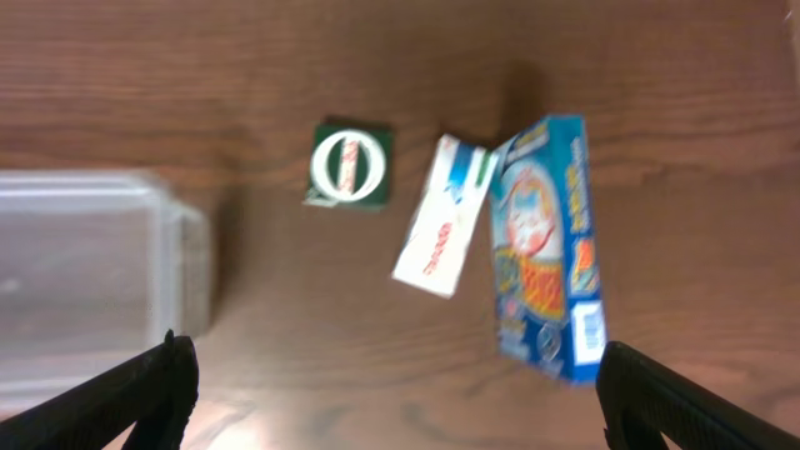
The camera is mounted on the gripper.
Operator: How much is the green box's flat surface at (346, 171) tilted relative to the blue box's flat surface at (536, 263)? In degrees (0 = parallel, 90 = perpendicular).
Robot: 82°
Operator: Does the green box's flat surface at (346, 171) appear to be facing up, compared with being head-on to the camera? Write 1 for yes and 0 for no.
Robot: 1
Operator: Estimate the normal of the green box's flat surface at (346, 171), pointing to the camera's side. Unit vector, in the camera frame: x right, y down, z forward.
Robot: [0.08, -0.07, -0.99]
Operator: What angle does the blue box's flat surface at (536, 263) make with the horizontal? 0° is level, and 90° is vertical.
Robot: 83°
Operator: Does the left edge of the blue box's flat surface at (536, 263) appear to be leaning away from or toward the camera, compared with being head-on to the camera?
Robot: away
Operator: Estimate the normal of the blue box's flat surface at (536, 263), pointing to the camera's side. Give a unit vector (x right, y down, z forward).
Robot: [-0.98, 0.01, -0.21]
